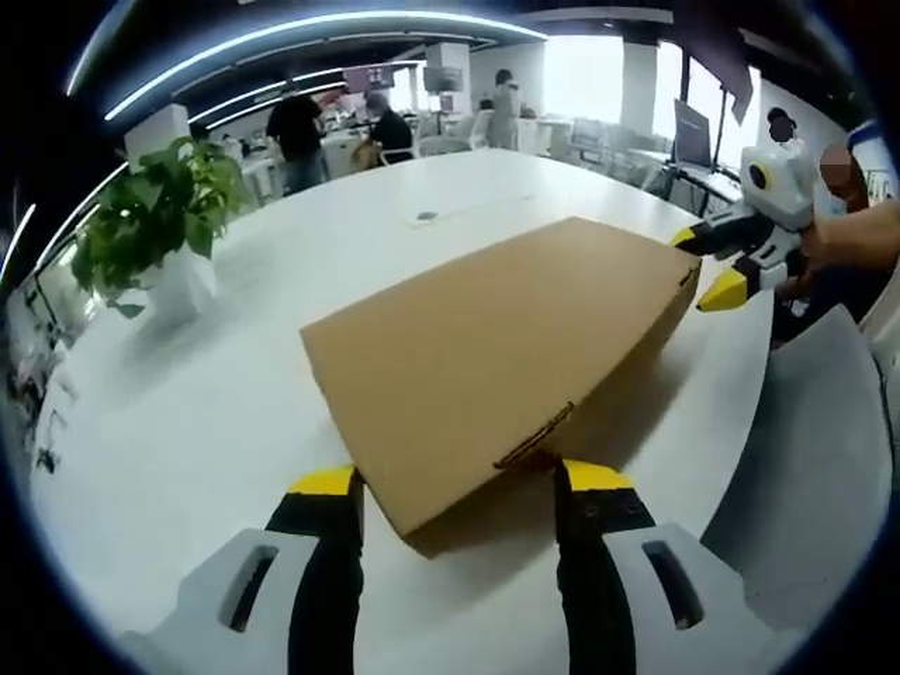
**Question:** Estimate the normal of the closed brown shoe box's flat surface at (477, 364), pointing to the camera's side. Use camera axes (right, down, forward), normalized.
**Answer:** [-0.15, -0.76, -0.63]

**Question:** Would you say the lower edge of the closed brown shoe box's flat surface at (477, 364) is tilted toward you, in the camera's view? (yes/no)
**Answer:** Yes.

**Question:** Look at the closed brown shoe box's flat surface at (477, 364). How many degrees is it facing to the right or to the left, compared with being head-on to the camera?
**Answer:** 7° to the left.

